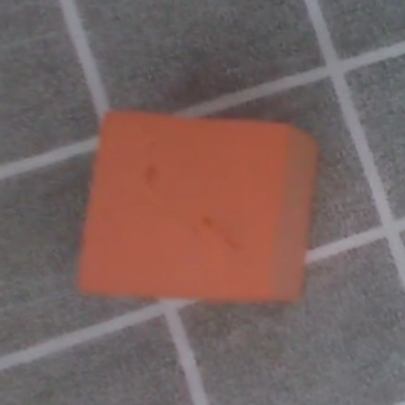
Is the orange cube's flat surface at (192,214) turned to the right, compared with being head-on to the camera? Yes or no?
No
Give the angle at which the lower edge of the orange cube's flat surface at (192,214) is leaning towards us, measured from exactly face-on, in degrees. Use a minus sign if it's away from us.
1
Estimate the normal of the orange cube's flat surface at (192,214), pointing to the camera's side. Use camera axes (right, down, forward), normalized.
x=-0.23, y=-0.03, z=-0.97
